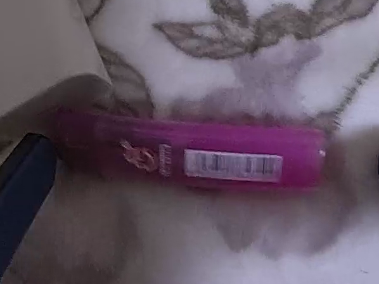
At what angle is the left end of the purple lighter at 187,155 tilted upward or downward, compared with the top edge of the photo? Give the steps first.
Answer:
Ends: left 51,136; right 324,163
Result: 6 deg up
